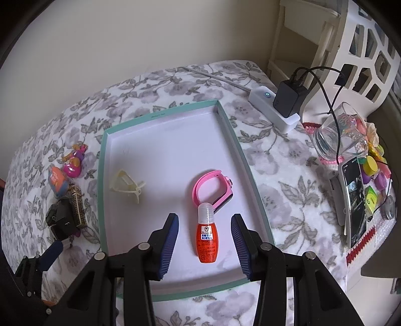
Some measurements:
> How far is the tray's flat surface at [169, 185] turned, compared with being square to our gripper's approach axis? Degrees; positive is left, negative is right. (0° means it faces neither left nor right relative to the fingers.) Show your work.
Normal (right, down, forward): [-0.05, -0.46, -0.89]
Fingers: [0.02, -0.17, 0.99]
Result: 3
